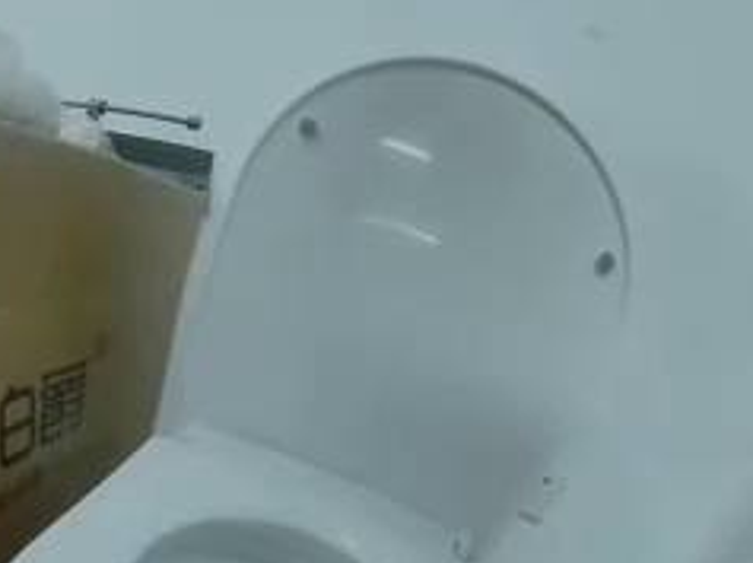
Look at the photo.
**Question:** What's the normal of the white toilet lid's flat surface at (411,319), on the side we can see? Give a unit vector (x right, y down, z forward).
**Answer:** (0.03, -0.06, -1.00)

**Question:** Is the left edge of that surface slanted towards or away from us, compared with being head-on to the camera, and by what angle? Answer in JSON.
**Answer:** {"direction": "towards", "degrees": 6}

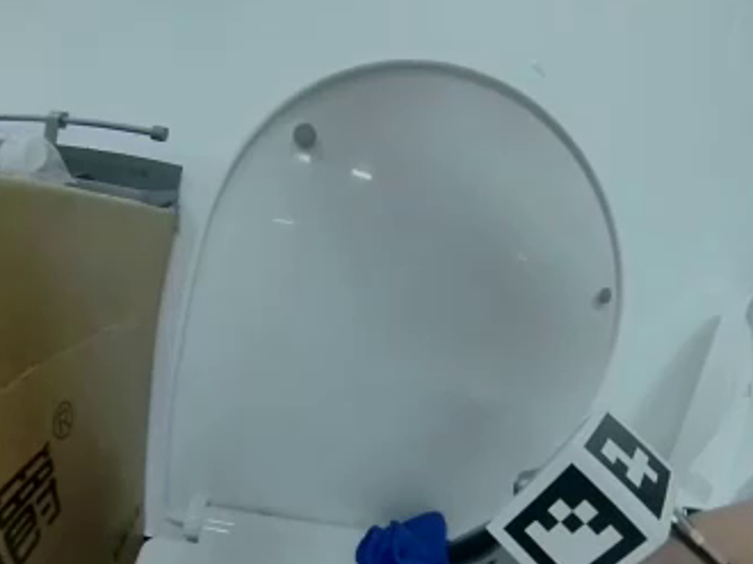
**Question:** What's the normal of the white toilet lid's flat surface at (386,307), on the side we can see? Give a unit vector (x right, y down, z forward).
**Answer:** (0.23, 0.01, -0.97)

